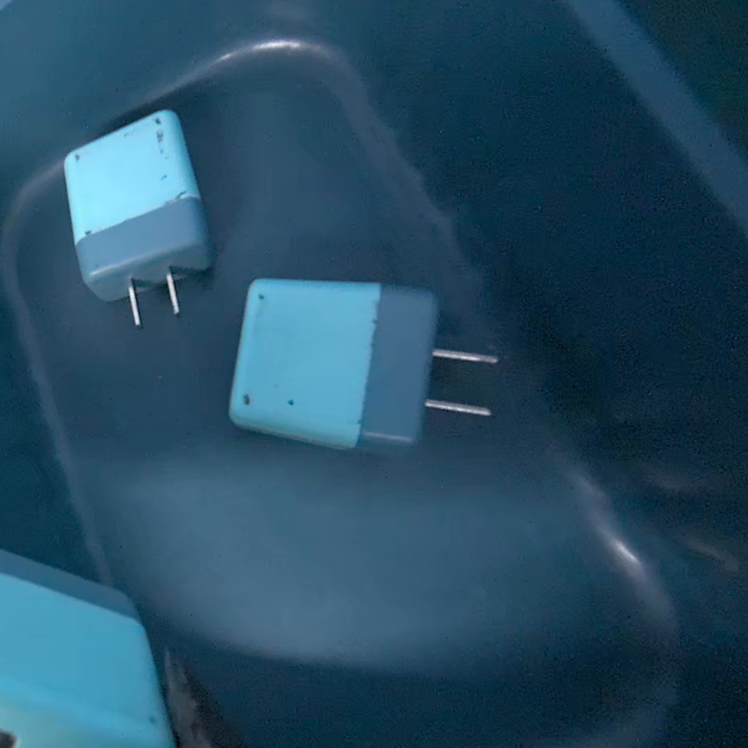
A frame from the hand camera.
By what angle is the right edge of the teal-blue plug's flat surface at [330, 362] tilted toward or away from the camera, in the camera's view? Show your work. Normal (right, down, forward): (0.17, -0.17, -0.97)
Result: 6° away from the camera
